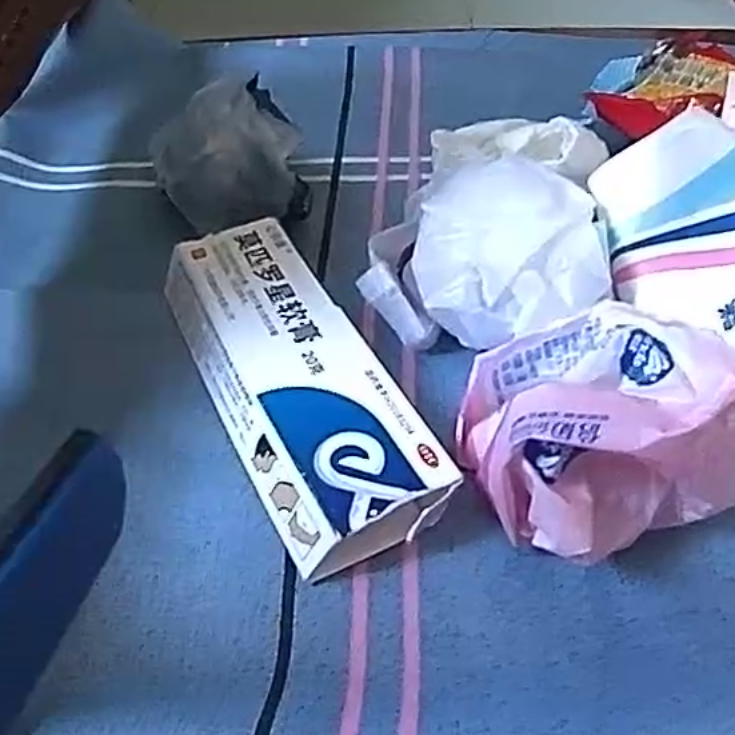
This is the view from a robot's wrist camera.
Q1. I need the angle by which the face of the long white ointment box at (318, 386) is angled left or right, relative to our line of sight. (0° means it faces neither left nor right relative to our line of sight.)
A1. left by 5 degrees

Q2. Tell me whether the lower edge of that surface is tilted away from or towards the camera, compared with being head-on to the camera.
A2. towards the camera

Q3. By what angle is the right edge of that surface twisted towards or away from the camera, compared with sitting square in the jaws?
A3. away from the camera by 2 degrees

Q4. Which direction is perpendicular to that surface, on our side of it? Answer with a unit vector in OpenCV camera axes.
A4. [-0.02, -0.63, -0.78]

